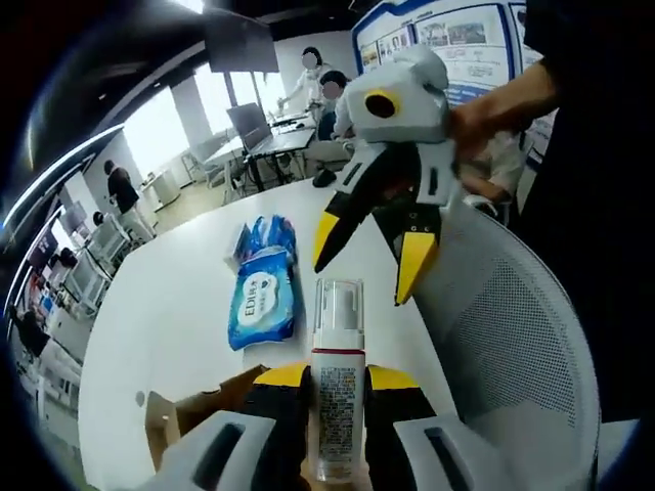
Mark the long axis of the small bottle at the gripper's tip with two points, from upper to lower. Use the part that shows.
(340,280) and (333,483)
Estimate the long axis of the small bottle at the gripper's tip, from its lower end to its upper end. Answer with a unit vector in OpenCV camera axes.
x=0.06, y=-0.84, z=0.54
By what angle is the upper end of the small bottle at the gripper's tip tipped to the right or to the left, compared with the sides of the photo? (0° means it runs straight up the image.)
2° to the right
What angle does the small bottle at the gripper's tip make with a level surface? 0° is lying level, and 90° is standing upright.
14°
